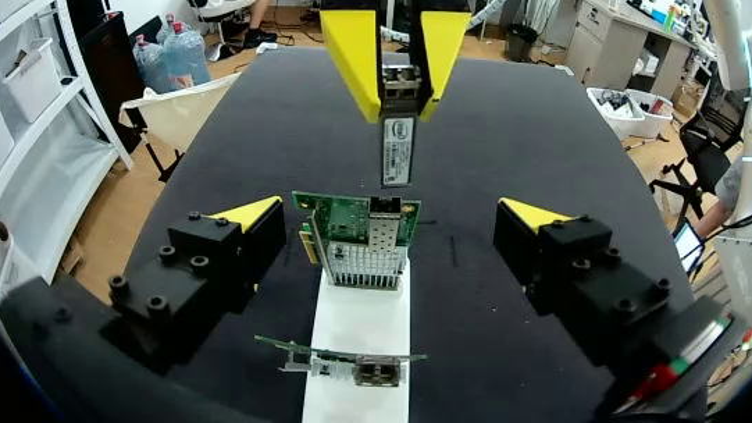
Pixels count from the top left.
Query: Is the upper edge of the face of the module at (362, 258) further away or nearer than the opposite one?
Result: Nearer.
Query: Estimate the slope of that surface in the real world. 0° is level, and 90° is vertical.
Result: 87 deg.
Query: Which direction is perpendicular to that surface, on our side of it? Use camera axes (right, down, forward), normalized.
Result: x=-0.06, y=0.83, z=-0.56
